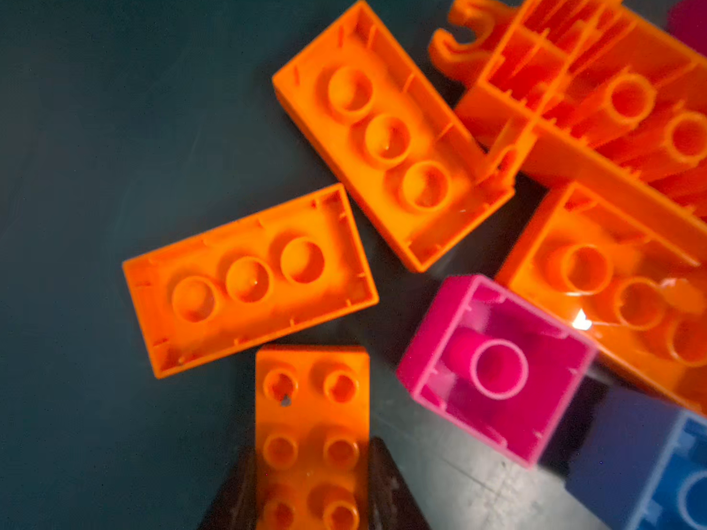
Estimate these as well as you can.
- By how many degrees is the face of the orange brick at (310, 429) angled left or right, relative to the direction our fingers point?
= 0°.
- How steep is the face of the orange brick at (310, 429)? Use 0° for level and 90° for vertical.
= 5°.
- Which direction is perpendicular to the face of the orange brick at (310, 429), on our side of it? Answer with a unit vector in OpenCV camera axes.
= x=0.15, y=-0.08, z=-0.98
